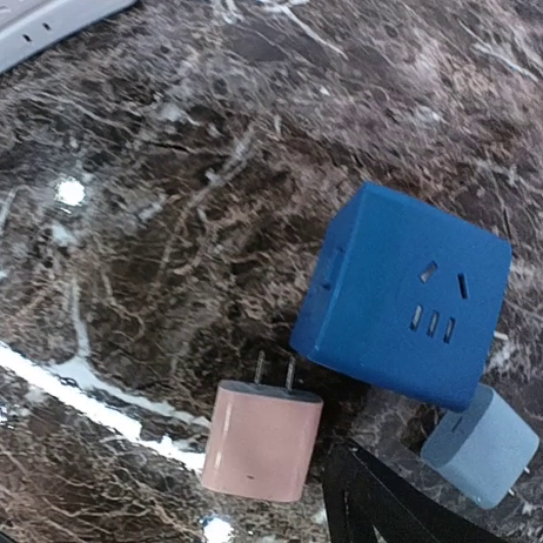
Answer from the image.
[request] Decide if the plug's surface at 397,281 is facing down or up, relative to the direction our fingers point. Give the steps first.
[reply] Normal (right, down, forward): (0.07, -0.11, -0.99)
Fingers: (-0.25, -0.45, 0.86)
Result: Up.
